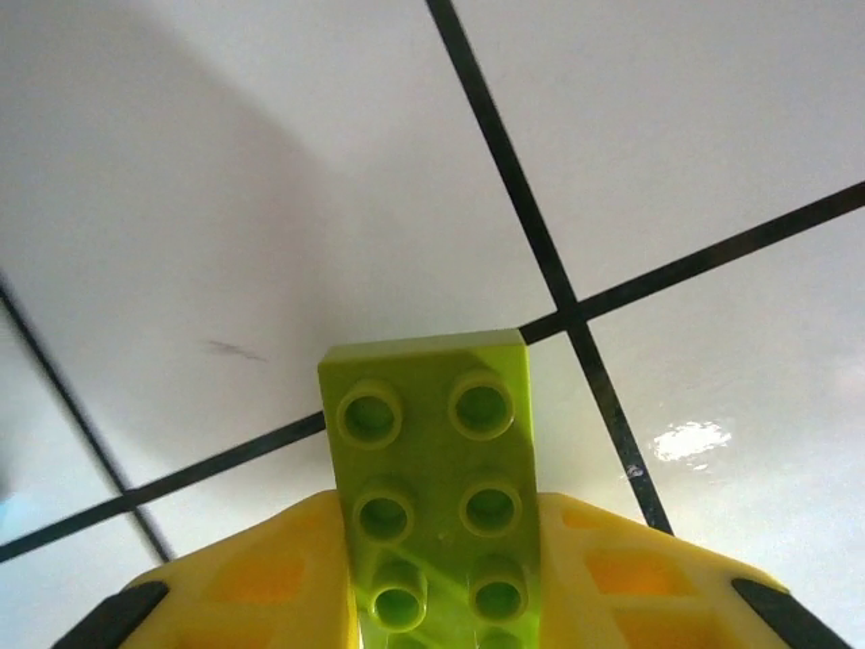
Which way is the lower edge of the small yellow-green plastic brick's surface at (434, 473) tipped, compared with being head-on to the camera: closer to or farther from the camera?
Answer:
farther
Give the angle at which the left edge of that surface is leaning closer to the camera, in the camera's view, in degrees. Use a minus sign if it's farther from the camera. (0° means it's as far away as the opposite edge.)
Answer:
-4
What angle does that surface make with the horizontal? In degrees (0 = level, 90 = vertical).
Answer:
2 degrees
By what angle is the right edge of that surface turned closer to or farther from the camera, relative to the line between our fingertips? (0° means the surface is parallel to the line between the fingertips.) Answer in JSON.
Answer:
{"direction": "closer", "degrees": 3}
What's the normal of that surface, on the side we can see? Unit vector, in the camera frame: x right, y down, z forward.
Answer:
(-0.07, 0.18, -0.98)
